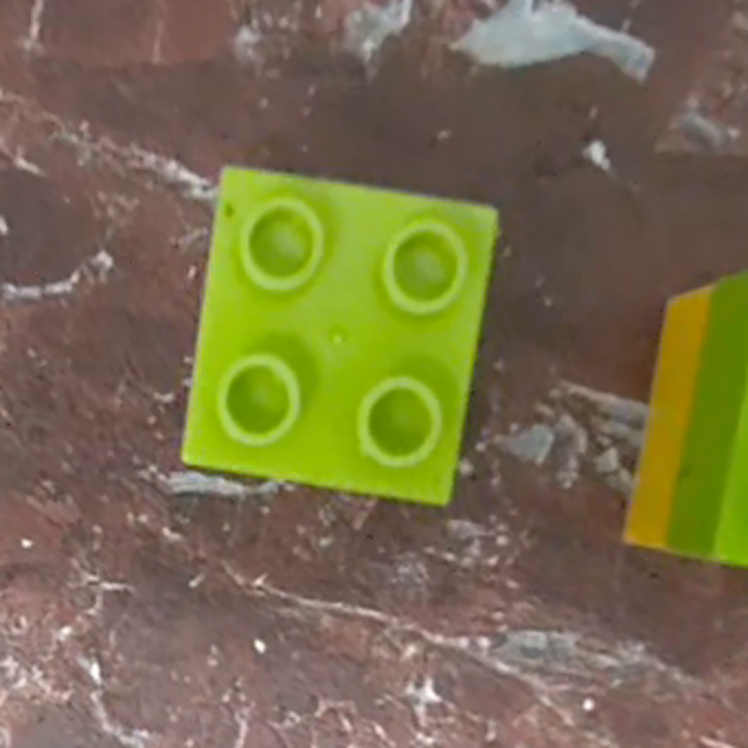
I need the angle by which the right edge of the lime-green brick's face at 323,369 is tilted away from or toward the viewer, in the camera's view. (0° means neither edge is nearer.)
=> 5° away.
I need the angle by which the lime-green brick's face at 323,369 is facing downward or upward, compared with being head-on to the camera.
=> 4° up.
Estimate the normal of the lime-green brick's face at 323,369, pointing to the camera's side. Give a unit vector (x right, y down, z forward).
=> x=0.13, y=-0.06, z=-0.99
